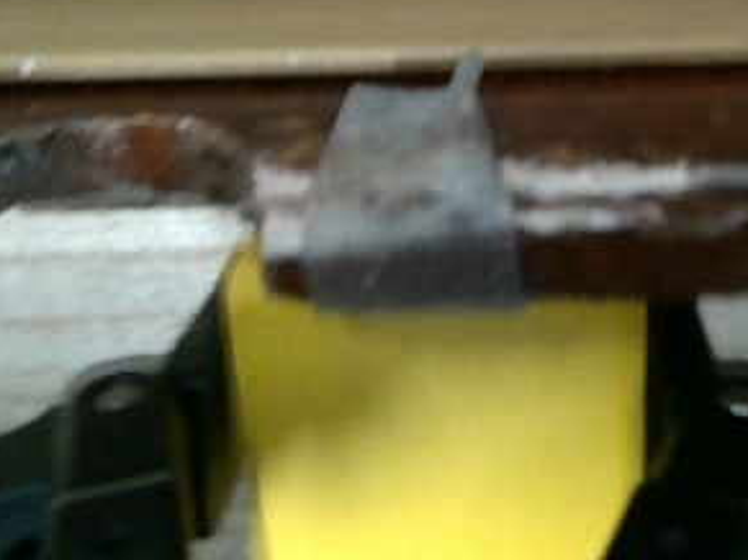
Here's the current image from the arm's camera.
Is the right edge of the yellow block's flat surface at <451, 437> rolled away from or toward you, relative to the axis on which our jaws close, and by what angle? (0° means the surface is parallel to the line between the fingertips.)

toward me by 2°

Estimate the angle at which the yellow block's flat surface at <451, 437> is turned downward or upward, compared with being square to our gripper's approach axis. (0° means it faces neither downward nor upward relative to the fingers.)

downward by 8°

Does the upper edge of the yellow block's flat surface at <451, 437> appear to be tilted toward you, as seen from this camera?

yes

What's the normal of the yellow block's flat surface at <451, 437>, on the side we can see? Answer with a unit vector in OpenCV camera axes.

[-0.16, 0.54, -0.83]

